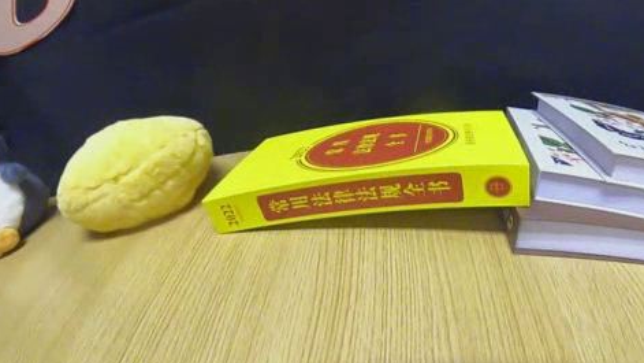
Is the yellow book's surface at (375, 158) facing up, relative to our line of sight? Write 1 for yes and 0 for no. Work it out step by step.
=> Normal (right, down, forward): (-0.26, -0.89, -0.38)
Result: 1
